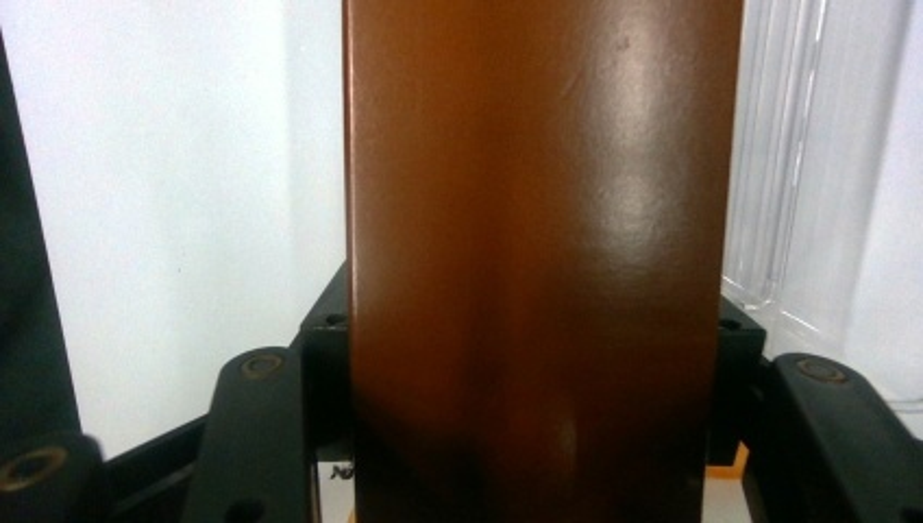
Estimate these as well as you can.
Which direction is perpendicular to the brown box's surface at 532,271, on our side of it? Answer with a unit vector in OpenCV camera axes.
(-0.03, 0.19, -0.98)
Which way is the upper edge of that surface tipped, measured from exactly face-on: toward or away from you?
Toward me
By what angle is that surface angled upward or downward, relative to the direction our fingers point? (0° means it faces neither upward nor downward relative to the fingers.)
Upward by 6 degrees
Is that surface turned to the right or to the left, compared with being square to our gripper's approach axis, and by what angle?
To the left by 2 degrees
